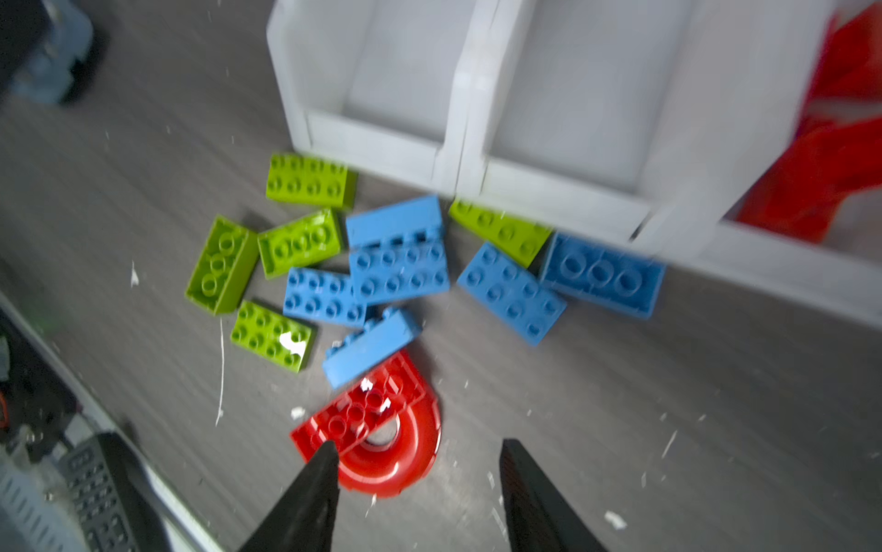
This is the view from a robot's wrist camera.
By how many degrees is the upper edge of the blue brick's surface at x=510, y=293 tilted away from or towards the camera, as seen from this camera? 0 degrees
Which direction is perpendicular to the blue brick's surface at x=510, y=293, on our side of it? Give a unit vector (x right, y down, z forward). x=-0.13, y=-0.05, z=-0.99
